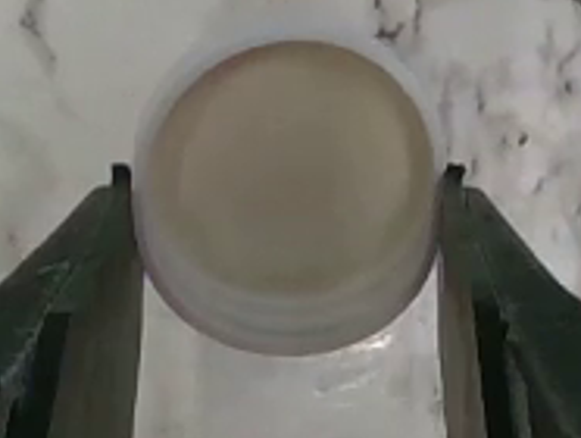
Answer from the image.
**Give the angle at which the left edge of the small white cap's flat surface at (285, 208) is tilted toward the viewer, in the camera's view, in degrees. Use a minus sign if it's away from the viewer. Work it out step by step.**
Normal (right, down, forward): (0.07, 0.33, -0.94)
Result: 4

